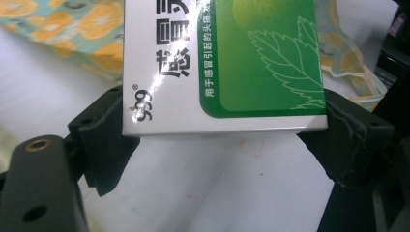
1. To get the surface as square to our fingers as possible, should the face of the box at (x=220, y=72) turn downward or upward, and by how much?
Turn it downward by 26°
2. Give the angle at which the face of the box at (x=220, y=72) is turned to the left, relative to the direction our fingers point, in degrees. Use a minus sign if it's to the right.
1
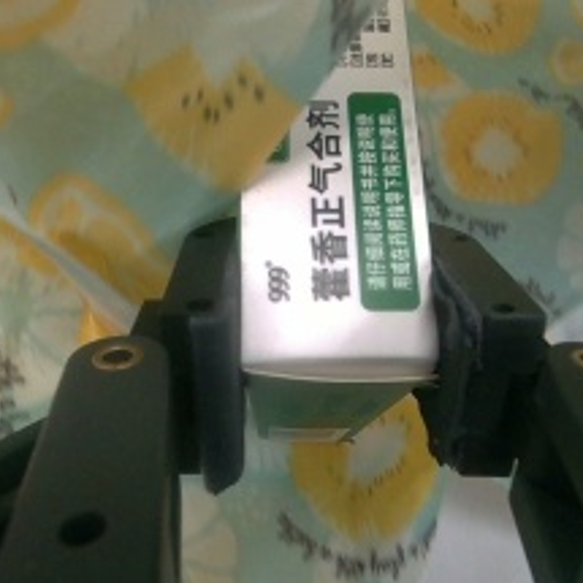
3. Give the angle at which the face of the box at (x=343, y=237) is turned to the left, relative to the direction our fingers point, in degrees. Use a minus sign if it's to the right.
-2
